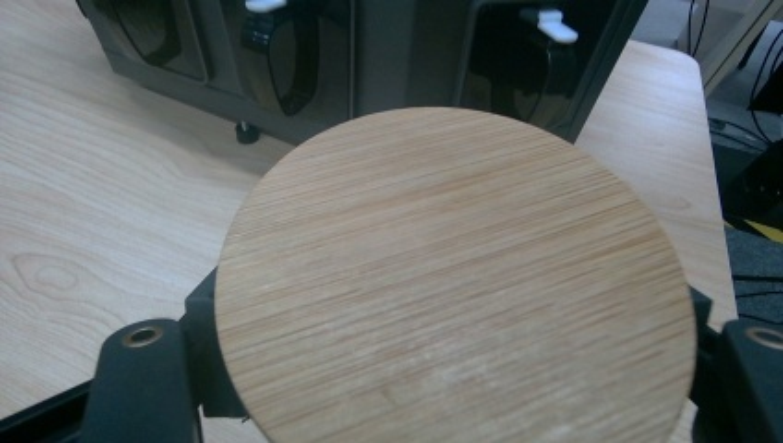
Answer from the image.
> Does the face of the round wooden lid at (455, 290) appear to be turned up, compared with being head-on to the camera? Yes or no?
yes
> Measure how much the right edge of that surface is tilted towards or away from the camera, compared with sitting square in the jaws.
1 deg away from the camera
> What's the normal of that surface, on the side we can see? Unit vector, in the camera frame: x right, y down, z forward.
[0.02, -0.57, -0.82]
